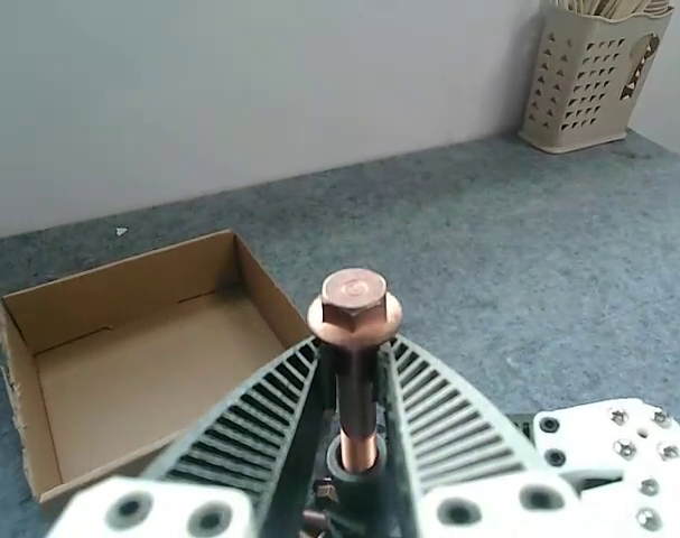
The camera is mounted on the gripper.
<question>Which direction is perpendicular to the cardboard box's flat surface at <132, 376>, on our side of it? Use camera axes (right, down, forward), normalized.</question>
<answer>(0.05, -0.77, -0.63)</answer>
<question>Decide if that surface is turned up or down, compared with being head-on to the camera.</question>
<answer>Up.</answer>
